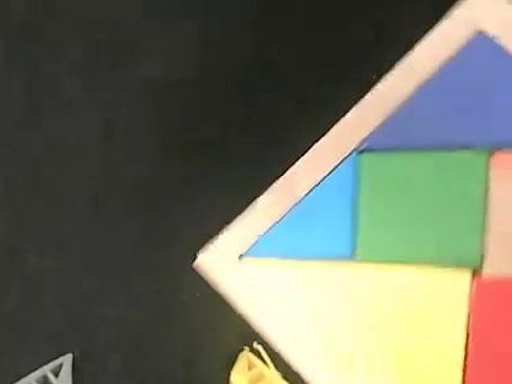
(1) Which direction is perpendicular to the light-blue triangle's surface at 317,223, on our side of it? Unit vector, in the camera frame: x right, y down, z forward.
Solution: [0.00, -0.14, -0.99]
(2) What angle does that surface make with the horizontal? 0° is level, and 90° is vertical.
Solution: 3°
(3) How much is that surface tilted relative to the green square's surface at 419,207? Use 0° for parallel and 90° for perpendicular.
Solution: 3°
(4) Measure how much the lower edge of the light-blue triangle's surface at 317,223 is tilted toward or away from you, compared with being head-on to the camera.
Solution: 5° toward me
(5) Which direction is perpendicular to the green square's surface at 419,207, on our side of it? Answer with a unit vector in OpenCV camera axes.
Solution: [-0.04, -0.10, -0.99]
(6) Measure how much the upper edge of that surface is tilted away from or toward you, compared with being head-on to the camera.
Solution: 4° away from me
